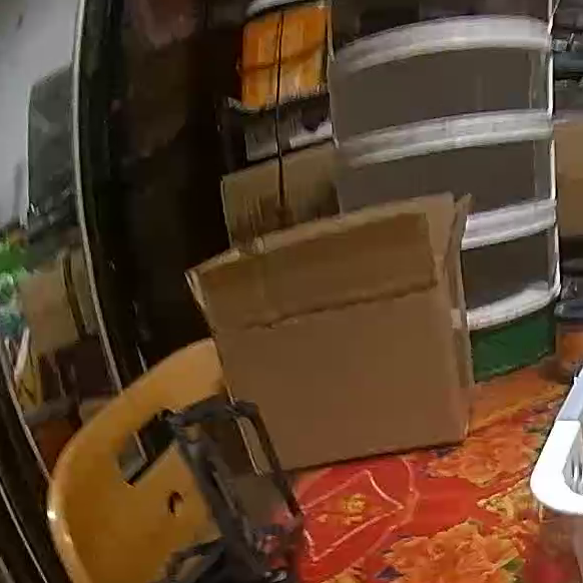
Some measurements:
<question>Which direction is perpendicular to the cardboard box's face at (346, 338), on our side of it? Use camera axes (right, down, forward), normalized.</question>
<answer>x=-0.33, y=0.27, z=-0.91</answer>
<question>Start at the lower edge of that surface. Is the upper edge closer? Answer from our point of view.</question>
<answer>yes</answer>
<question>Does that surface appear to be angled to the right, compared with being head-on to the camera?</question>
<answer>no</answer>
